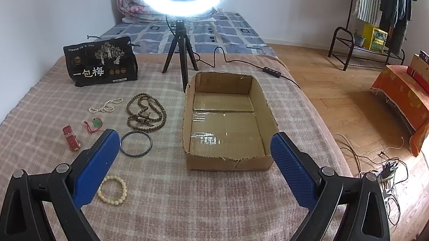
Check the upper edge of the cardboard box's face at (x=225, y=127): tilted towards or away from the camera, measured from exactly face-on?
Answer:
Away
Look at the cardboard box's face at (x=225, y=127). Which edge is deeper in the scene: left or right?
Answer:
Right
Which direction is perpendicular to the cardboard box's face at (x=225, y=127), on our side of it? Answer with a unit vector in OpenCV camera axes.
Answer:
[0.09, -0.71, -0.70]
